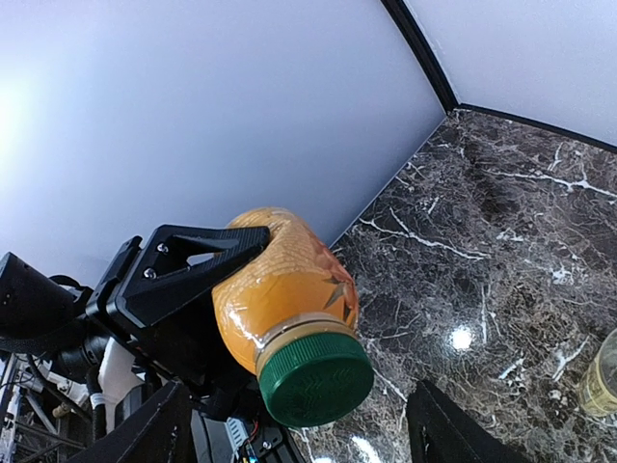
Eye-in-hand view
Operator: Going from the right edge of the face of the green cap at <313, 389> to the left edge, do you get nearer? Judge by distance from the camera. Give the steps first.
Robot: Normal (right, down, forward): x=0.22, y=0.29, z=-0.93
Result: Yes.
